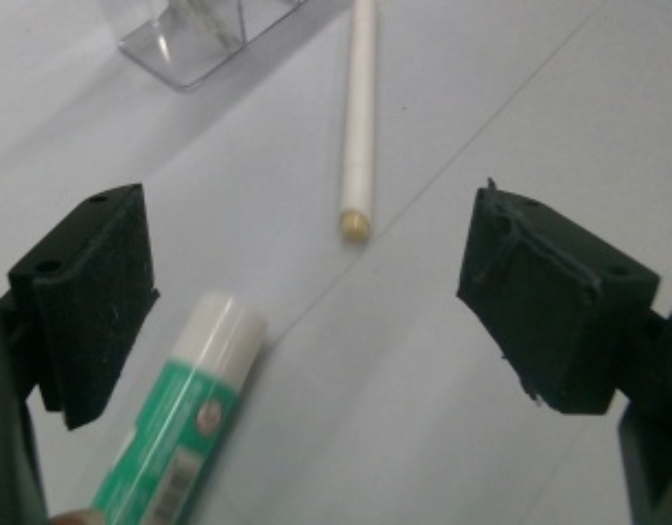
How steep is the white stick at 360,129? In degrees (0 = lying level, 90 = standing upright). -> 4°
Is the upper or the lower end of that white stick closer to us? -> the lower end
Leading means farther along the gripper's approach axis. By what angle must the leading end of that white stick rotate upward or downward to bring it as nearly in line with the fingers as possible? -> turn it 41° downward
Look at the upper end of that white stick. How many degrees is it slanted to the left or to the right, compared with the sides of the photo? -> 3° to the right
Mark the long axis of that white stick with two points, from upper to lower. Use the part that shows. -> 365,0 and 354,243
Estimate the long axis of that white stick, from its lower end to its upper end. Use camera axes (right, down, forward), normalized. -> (0.06, -0.85, 0.53)
